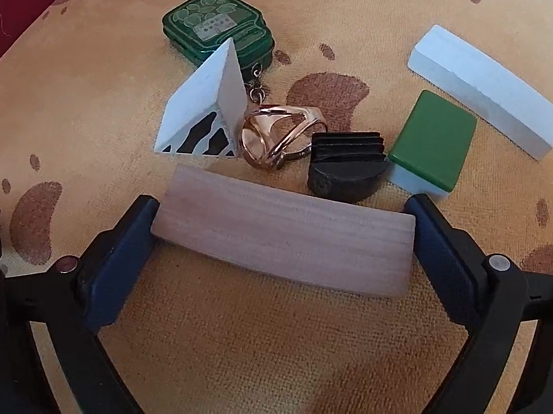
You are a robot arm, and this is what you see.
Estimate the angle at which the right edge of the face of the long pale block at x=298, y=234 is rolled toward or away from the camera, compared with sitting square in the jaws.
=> 3° toward the camera
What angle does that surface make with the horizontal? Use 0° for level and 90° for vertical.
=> 5°
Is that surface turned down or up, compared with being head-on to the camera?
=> Up
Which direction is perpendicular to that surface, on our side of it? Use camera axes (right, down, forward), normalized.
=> (-0.08, -0.25, -0.96)
